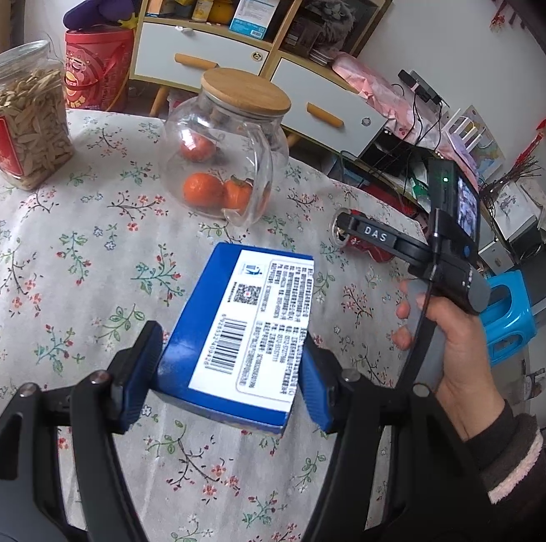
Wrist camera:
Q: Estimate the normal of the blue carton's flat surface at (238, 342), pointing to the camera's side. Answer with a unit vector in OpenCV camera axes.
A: [0.06, -0.67, -0.74]
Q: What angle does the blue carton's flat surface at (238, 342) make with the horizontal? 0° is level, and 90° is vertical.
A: 26°.
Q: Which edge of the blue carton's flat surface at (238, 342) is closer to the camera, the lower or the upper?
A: Lower.
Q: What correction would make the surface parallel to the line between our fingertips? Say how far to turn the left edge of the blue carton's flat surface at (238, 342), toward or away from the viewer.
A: Turn it 5° toward the viewer.
